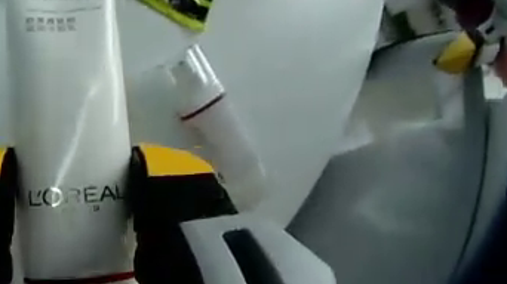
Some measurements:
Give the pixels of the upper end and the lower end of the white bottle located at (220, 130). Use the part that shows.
(178, 56) and (257, 204)
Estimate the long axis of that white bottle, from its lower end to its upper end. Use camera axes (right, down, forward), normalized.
x=-0.48, y=-0.84, z=-0.25
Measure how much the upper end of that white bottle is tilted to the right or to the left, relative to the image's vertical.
28 degrees left
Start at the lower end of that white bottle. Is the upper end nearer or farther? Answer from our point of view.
nearer
